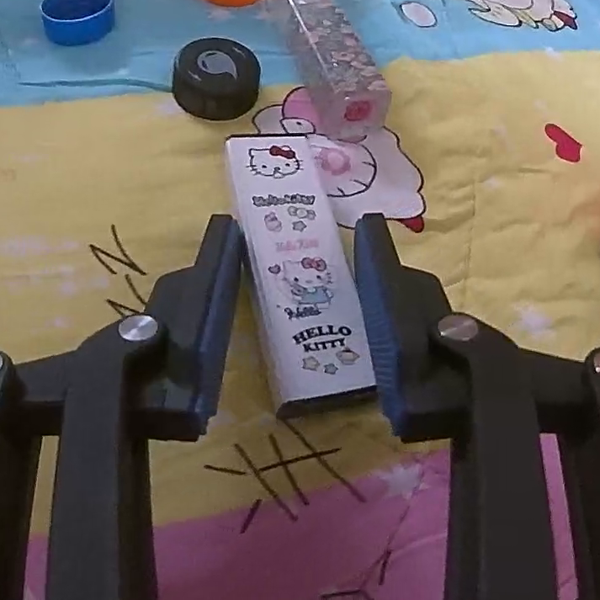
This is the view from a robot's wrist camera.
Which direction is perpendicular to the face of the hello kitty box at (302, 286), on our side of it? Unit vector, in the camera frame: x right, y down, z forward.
(0.16, -0.45, -0.88)

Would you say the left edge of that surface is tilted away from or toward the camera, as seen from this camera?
Toward

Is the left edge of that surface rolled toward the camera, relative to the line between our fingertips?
Yes

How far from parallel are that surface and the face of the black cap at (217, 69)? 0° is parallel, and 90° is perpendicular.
5°

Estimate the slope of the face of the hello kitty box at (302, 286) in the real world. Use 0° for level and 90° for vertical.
3°

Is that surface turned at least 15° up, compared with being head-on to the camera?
Yes

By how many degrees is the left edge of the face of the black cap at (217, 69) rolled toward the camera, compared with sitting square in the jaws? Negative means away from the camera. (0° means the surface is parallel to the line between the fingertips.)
11

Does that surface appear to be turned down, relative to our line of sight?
No

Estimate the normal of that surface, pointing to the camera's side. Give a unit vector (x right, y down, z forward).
(0.20, -0.38, -0.90)

